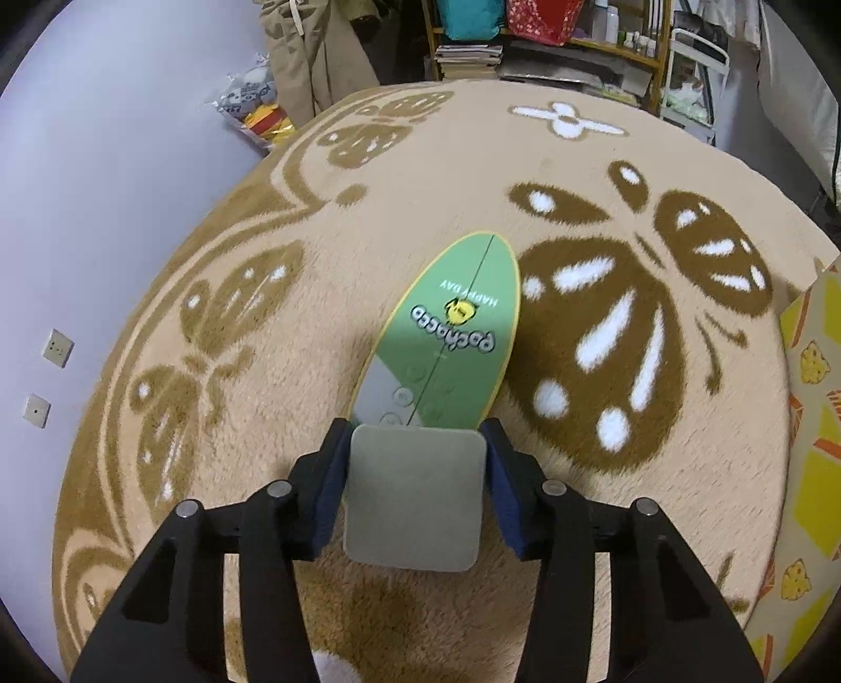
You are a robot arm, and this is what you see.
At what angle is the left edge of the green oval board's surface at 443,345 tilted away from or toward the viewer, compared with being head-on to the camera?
1 deg away
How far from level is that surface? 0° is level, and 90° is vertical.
2 deg
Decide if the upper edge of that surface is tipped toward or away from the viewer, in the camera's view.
away
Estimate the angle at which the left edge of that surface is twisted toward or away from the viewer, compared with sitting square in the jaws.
6 deg away
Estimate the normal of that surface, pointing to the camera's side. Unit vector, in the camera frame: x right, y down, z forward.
x=-0.08, y=-0.43, z=-0.90
